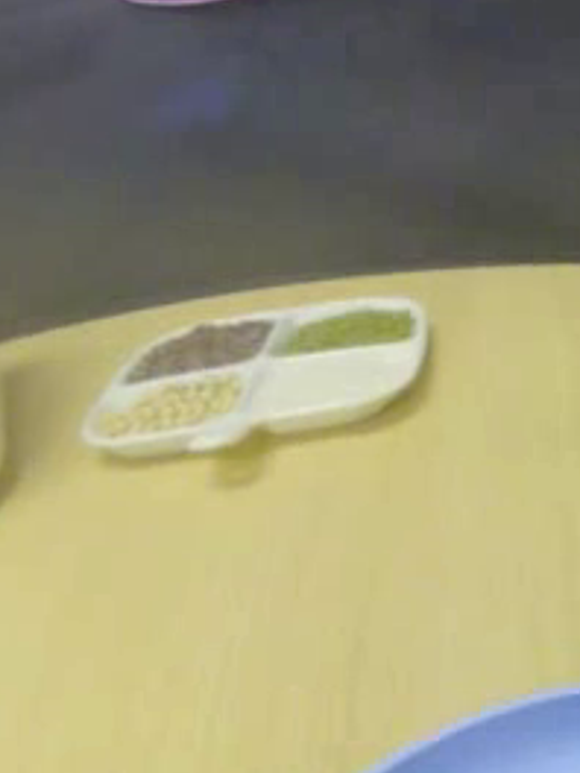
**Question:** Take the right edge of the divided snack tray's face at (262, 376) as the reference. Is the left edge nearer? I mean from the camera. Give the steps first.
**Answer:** Normal (right, down, forward): x=-0.16, y=-0.88, z=-0.45
Result: No.

